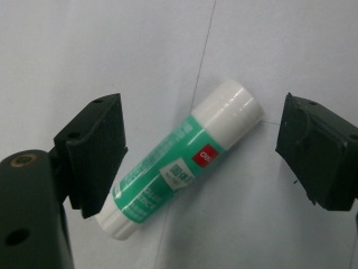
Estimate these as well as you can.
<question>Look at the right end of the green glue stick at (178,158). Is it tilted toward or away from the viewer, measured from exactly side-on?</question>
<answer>toward</answer>
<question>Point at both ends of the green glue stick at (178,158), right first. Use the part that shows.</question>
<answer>(248,92) and (104,230)</answer>
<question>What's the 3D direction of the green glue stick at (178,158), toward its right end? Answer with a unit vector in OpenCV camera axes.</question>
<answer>x=0.71, y=-0.69, z=-0.14</answer>
